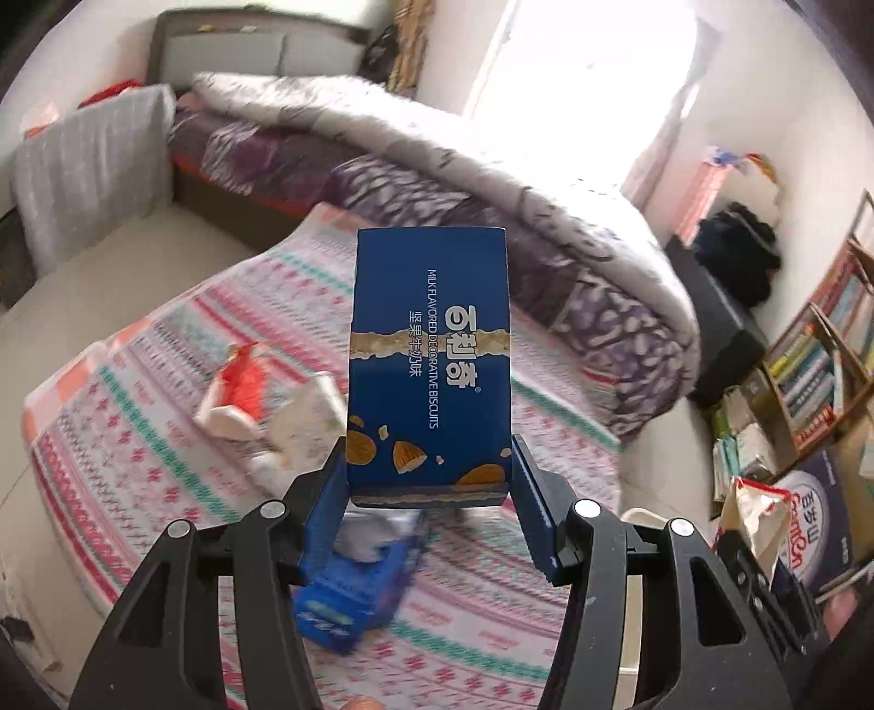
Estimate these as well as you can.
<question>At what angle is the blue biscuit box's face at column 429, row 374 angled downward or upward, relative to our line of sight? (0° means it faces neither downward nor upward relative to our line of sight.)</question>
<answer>up by 5°</answer>
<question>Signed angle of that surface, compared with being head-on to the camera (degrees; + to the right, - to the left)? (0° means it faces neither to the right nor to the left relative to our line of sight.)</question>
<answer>-2</answer>
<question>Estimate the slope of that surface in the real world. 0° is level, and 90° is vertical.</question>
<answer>38°</answer>
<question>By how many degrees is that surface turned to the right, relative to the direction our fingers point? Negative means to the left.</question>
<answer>-3</answer>
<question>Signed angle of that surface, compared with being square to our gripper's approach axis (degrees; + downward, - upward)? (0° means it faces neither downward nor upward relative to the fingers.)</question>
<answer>-22</answer>
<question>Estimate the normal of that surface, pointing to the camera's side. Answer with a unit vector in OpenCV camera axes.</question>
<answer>x=-0.01, y=-0.14, z=-0.99</answer>
